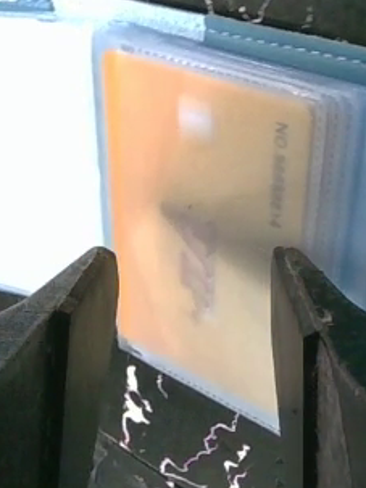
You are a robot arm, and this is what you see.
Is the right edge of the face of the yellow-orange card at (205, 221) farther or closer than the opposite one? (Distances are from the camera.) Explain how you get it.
Normal (right, down, forward): [-0.55, 0.48, -0.68]
Result: Closer.
